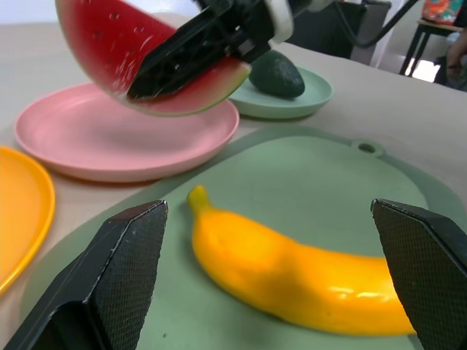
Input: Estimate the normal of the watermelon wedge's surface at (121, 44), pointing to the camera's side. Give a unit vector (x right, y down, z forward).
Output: (-0.10, 0.23, -0.97)
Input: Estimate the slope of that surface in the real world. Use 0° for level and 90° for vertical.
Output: 70 degrees
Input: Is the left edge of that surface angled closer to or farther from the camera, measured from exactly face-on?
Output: farther
